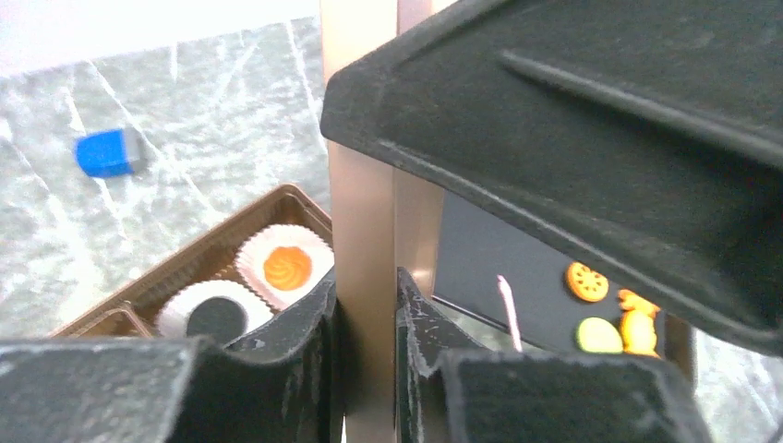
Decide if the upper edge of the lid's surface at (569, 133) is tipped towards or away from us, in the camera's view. Towards us.
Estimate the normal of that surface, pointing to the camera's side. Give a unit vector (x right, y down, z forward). x=-0.34, y=0.42, z=-0.84
